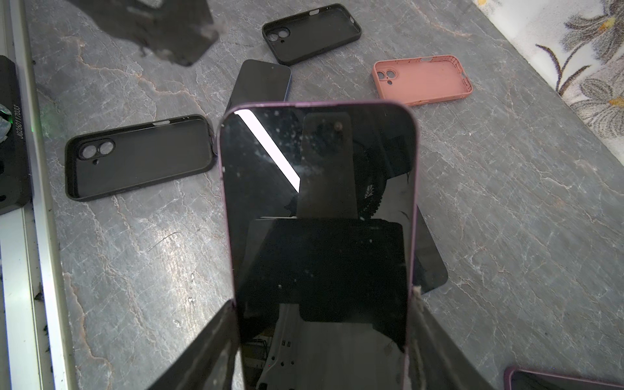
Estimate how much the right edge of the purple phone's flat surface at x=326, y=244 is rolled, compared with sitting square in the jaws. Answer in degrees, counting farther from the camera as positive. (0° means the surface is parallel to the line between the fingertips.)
-2
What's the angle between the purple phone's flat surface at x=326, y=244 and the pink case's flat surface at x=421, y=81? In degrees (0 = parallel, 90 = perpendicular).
29 degrees
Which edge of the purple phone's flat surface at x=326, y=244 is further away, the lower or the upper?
lower
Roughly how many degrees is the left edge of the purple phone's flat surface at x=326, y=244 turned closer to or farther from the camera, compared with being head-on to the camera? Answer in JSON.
{"direction": "none", "degrees": 0}
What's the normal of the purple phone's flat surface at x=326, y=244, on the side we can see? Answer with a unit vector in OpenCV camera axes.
x=-0.06, y=0.17, z=-0.98
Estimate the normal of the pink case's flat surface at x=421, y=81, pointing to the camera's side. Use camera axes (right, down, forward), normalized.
x=0.06, y=-0.31, z=-0.95
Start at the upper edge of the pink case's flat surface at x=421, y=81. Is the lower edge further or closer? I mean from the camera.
closer
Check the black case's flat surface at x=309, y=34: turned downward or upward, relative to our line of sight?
up
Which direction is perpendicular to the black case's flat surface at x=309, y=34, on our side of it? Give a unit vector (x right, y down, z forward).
x=0.05, y=-0.30, z=-0.95
